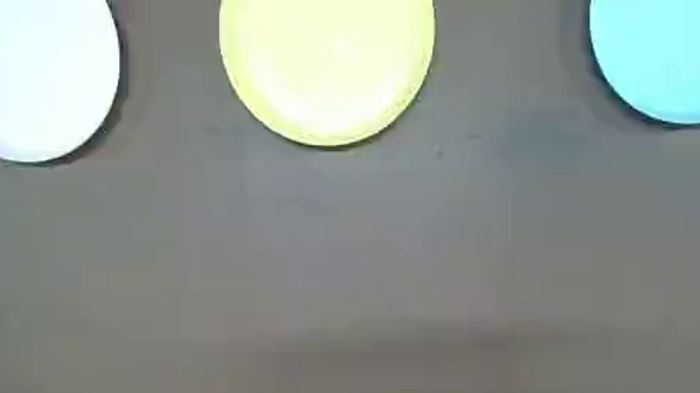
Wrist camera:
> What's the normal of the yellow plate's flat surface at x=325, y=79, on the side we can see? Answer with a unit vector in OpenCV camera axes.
[-0.04, -0.08, -1.00]
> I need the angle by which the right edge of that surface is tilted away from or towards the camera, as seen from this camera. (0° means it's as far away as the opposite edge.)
Towards the camera by 5 degrees.
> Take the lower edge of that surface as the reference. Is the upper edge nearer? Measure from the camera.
No.
